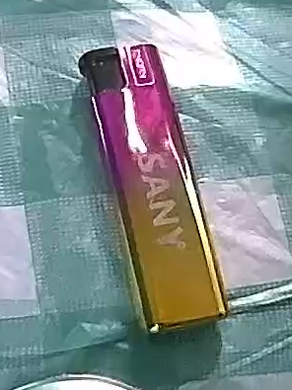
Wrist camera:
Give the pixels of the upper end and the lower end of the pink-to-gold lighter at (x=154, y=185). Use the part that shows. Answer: (x=117, y=43) and (x=187, y=328)
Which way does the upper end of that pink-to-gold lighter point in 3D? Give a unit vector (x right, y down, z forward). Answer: [-0.22, -0.93, 0.28]
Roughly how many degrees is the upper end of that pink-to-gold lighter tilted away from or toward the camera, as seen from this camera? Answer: 18° away
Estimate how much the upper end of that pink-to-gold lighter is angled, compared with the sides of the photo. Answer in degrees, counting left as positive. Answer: 14
